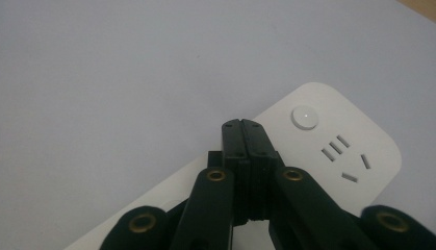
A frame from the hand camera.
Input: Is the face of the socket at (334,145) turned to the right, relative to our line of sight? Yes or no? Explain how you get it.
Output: Normal (right, down, forward): (0.07, -0.46, -0.89)
Result: Yes
